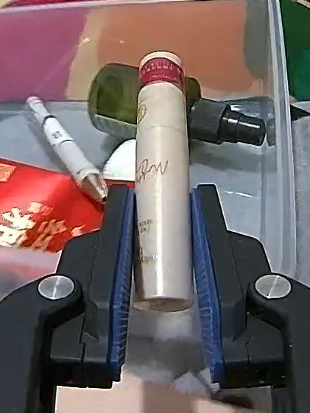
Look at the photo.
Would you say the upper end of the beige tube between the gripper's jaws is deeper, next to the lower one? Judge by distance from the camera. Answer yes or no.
Yes.
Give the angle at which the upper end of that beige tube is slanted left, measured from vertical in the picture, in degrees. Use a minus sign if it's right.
0
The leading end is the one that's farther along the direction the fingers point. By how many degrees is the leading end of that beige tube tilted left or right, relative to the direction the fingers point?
1° right.
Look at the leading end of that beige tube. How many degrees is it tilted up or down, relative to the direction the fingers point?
31° up.
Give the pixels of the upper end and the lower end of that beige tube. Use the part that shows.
(163, 51) and (162, 311)
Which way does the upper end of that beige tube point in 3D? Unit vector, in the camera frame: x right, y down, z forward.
x=0.01, y=-0.87, z=0.50
